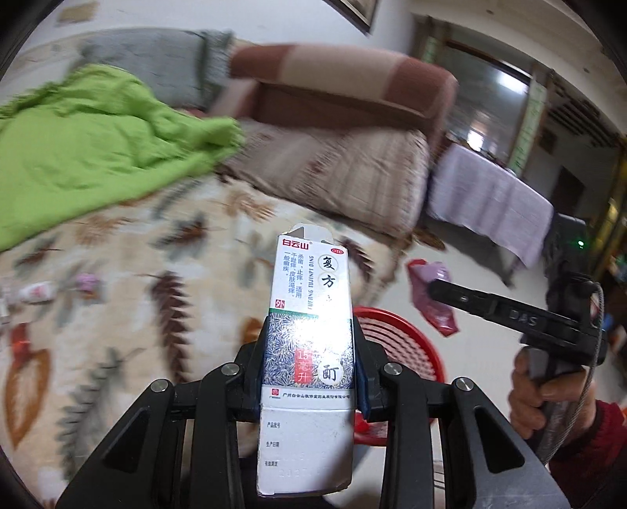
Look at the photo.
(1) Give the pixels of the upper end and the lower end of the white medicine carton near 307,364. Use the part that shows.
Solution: 311,224 and 304,500
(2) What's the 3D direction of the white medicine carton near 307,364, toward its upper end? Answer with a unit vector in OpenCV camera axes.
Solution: (0.02, -0.81, 0.59)
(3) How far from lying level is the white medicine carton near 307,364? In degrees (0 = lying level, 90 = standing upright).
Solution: 19°.
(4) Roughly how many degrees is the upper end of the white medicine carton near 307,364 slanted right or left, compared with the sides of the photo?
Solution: 2° right.
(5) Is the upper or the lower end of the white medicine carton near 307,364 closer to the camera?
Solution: Lower.
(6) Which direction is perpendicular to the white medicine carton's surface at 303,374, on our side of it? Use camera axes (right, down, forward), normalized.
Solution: (0.26, -0.57, -0.78)
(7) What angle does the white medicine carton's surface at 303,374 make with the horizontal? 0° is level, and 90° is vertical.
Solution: 19°.
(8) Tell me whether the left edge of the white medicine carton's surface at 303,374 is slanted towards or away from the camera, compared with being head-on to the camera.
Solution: Towards.
